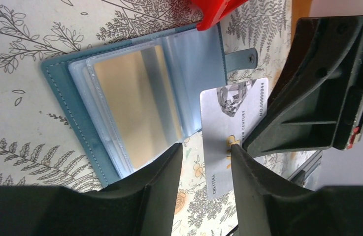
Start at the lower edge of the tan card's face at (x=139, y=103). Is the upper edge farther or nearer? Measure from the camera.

Nearer.

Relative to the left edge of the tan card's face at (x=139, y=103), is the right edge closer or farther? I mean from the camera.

Farther.

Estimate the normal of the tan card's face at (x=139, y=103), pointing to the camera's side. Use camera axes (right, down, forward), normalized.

x=0.67, y=0.21, z=-0.71

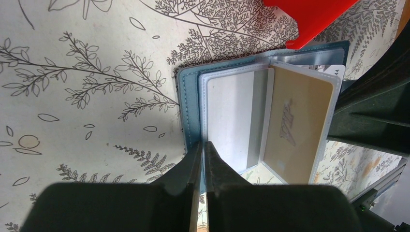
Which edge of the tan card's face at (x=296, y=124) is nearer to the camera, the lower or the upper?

The upper edge.

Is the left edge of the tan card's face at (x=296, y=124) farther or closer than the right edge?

Farther.

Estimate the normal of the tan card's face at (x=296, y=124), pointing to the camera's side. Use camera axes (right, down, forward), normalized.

x=-0.89, y=0.22, z=-0.40

